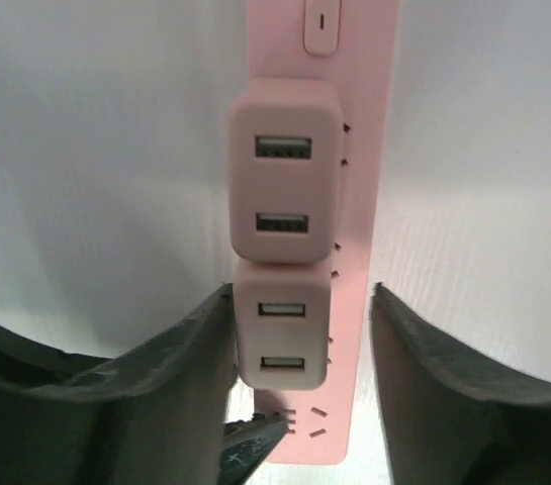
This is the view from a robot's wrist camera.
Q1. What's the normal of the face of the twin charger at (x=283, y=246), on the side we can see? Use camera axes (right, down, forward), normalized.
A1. [-0.08, 0.43, -0.90]

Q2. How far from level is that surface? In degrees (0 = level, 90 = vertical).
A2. 1°

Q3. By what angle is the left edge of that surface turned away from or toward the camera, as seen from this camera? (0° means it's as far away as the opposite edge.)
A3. 4° away from the camera

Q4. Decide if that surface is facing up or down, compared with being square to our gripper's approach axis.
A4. up

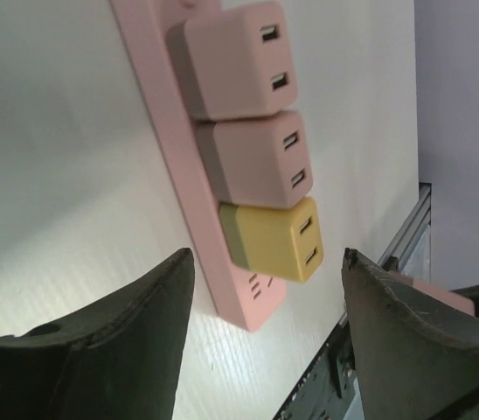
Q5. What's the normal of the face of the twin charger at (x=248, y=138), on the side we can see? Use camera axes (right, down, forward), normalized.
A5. [-0.55, 0.48, -0.69]

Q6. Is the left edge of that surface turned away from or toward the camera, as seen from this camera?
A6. away from the camera

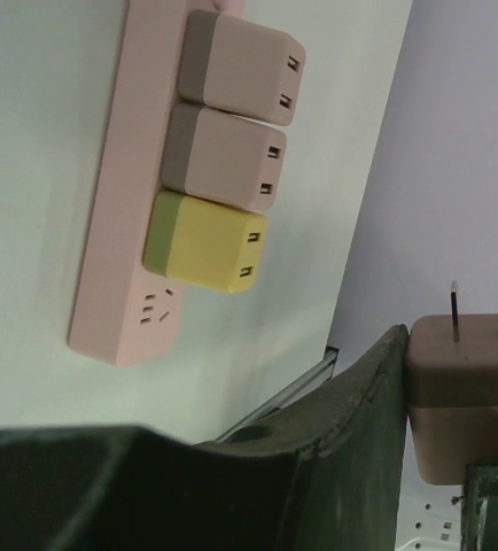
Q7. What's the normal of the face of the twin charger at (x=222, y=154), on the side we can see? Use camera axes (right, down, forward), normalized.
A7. [-0.39, 0.13, -0.91]

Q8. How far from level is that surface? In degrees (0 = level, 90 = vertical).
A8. 86°

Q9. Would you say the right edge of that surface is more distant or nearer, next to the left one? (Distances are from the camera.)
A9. nearer

